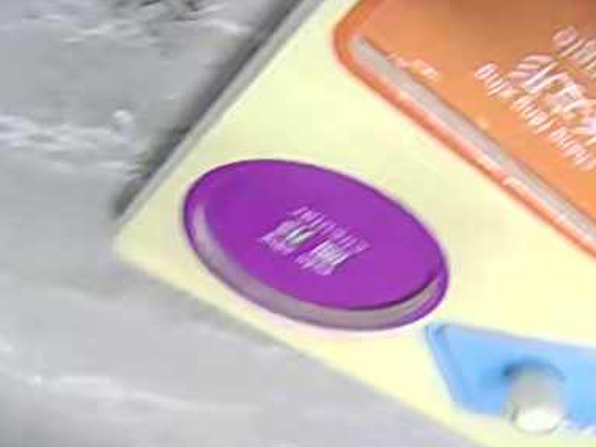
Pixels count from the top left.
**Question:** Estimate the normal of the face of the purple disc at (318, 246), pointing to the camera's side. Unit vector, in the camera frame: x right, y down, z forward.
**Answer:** x=-0.21, y=0.79, z=-0.57

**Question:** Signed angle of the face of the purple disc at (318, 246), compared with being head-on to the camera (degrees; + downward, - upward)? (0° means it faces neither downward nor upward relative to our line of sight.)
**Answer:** 55

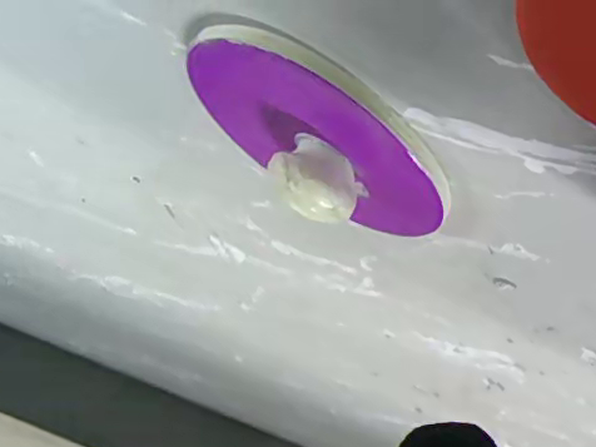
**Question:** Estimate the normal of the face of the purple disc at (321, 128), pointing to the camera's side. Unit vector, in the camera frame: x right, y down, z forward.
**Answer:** x=-0.52, y=0.77, z=-0.38

